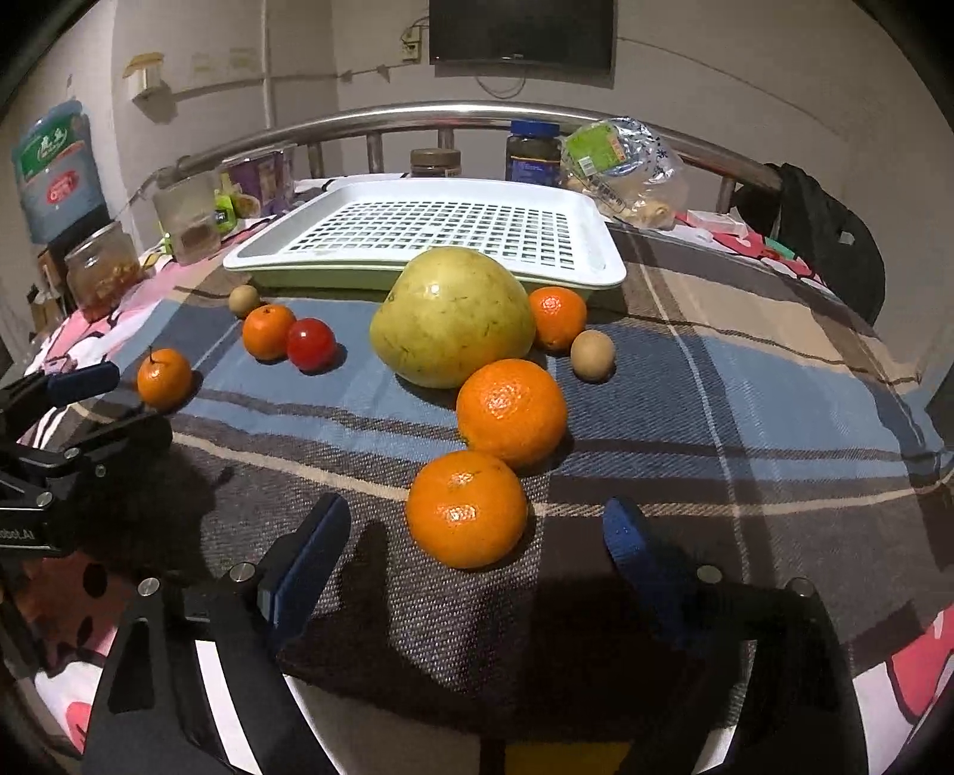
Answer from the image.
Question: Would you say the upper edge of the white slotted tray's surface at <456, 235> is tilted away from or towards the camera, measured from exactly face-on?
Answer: away from the camera

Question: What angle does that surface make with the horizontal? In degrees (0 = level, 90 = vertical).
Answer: 1°

